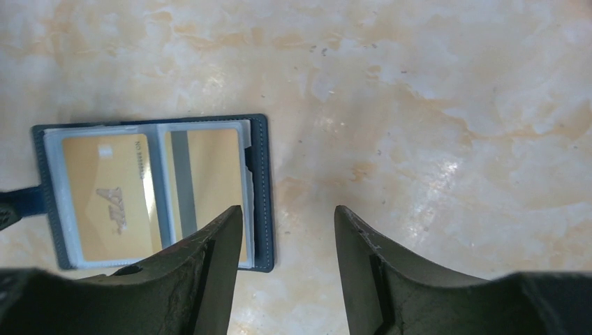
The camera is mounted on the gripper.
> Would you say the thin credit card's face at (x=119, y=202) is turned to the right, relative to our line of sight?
No.
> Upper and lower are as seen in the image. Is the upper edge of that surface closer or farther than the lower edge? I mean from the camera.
Closer.
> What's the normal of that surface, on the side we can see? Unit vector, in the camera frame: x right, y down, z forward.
[-0.22, 0.16, -0.96]
